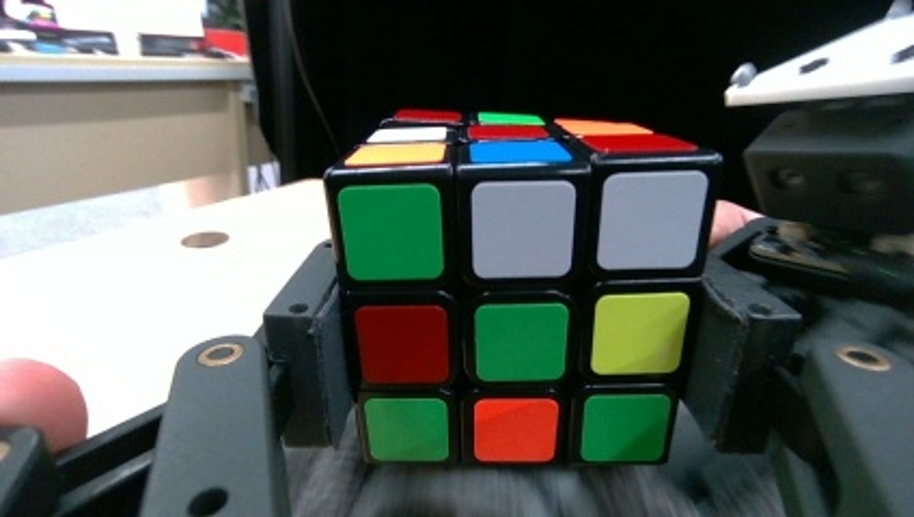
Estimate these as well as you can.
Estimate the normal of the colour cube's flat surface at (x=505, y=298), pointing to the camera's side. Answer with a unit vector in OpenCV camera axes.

[-0.01, 0.36, -0.93]

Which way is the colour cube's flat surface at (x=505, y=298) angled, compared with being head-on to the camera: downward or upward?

Down.

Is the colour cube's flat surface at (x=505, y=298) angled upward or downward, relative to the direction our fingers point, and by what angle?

Down by 3°.

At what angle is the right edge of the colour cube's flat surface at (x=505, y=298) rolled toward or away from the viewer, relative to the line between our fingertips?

Toward by 1°.

